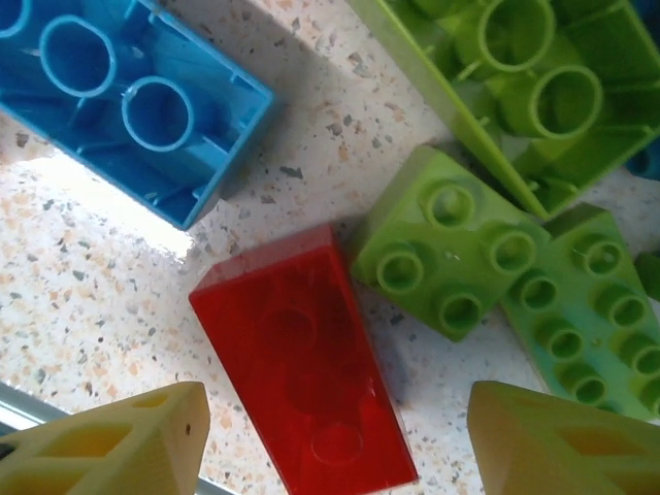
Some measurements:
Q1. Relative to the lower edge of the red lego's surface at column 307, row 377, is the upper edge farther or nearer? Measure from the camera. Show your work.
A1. Normal (right, down, forward): [0.01, 0.30, -0.95]
Result: nearer

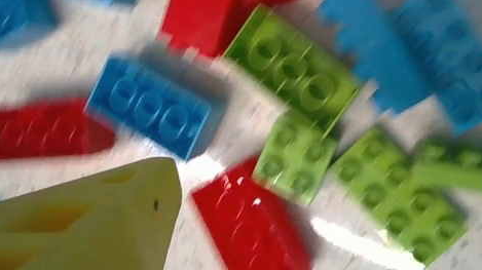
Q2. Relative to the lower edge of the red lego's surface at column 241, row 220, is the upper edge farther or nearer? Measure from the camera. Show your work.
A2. Normal (right, down, forward): [-0.33, 0.11, -0.94]
Result: nearer

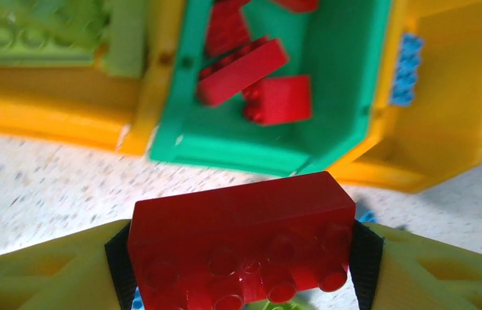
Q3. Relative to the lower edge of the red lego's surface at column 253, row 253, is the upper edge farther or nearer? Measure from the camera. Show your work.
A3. Normal (right, down, forward): [0.18, 0.40, -0.90]
Result: nearer

